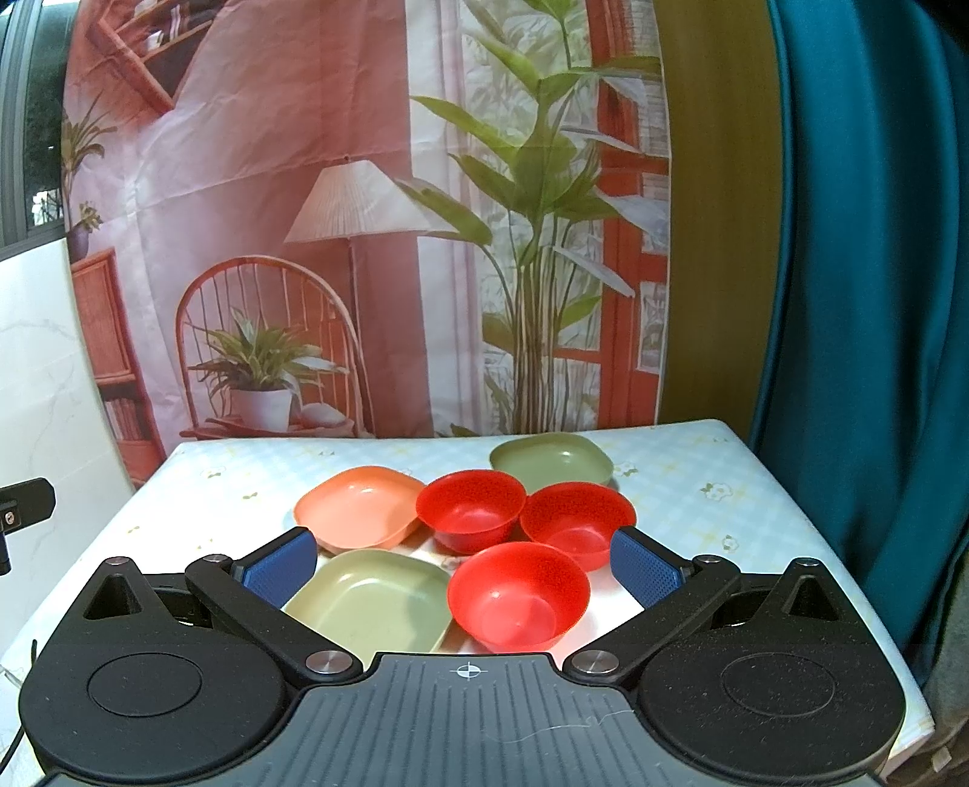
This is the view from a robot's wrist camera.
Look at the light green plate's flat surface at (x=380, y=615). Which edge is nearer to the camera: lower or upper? The lower edge.
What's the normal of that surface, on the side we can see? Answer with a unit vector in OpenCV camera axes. (-0.04, -0.87, -0.50)
